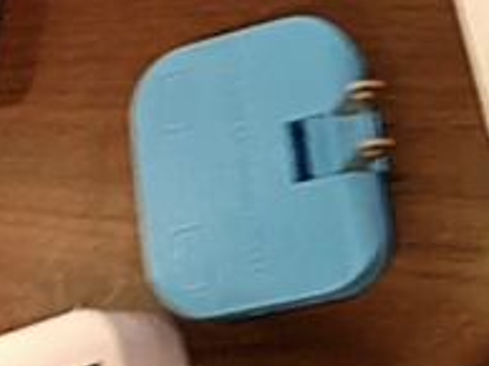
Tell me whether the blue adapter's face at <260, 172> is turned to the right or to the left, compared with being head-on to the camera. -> Left
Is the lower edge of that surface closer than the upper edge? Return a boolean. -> True
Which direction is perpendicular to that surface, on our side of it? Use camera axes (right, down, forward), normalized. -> x=-0.37, y=-0.19, z=-0.91
